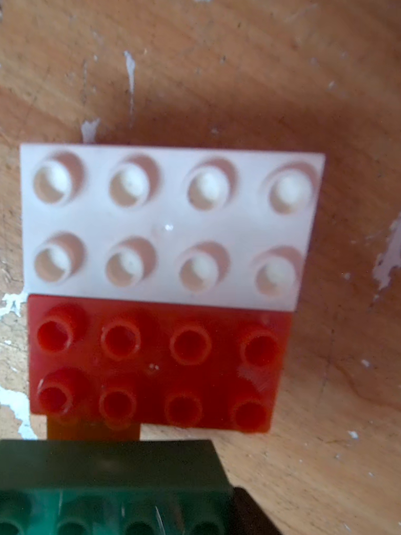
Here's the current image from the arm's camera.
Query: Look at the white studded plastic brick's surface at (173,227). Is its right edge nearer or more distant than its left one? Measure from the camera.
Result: more distant
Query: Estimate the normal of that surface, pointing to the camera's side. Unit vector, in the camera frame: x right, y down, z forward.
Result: [0.22, 0.12, -0.97]
